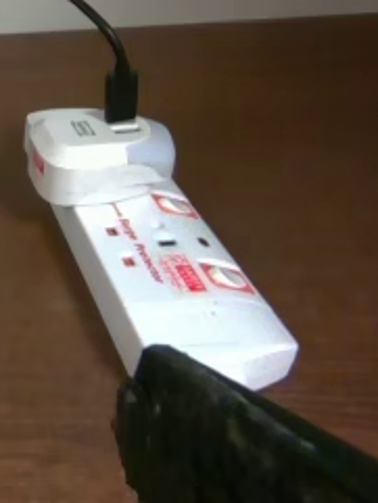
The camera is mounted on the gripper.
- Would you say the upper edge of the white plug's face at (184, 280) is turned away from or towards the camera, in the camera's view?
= Away.
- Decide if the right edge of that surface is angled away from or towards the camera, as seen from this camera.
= Away.
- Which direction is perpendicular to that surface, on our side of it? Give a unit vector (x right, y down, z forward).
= (0.22, -0.75, -0.62)
